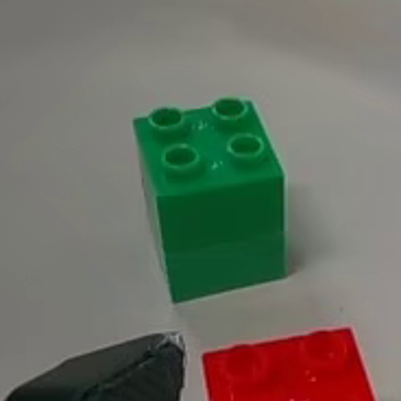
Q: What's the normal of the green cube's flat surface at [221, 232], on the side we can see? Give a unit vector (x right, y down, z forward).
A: (0.20, 0.66, -0.72)
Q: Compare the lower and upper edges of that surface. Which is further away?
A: lower
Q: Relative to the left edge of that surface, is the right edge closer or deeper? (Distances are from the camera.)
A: deeper
